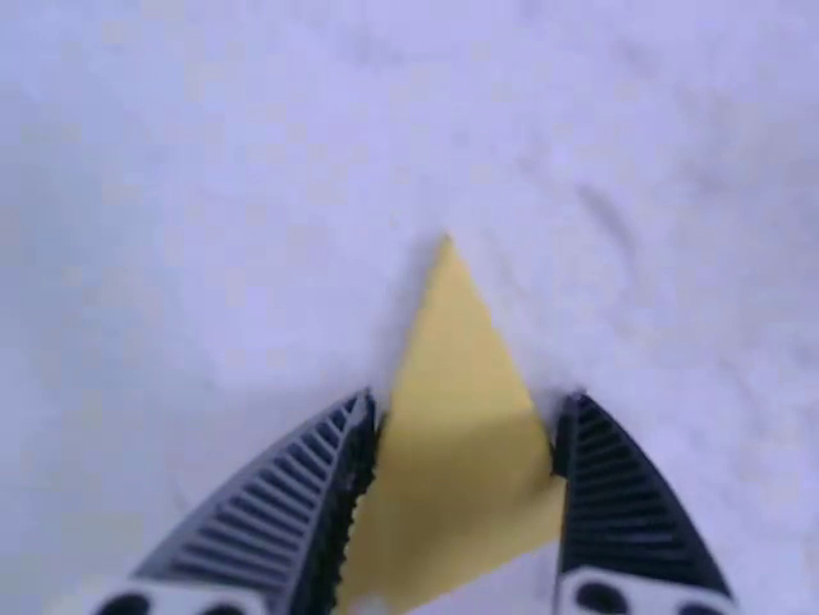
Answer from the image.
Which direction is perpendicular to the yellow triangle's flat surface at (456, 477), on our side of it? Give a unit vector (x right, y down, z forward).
[-0.14, 0.29, -0.95]

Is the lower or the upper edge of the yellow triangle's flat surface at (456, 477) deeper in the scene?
lower

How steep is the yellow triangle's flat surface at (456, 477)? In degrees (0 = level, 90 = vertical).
3°

